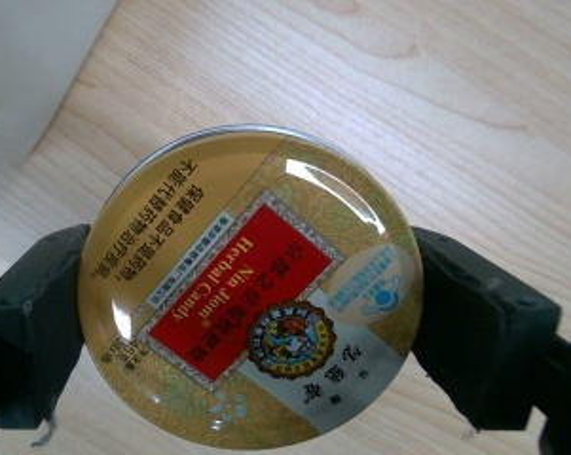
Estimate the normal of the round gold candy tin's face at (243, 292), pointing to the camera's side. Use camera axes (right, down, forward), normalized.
(0.16, 0.18, -0.97)
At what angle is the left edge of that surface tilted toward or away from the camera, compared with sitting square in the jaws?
2 degrees away from the camera
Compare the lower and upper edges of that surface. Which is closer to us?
the upper edge
